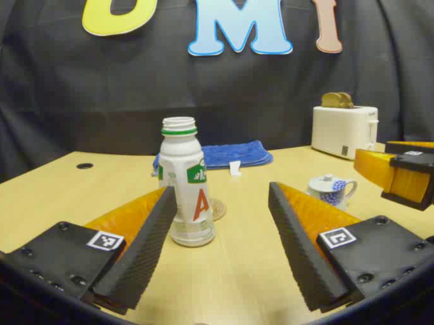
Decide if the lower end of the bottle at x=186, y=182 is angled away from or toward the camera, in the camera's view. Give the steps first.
Ends: lower x=199, y=246; upper x=177, y=117
Axis, upper to lower (right, down, forward): (0.09, 0.94, 0.33)
Result: Away
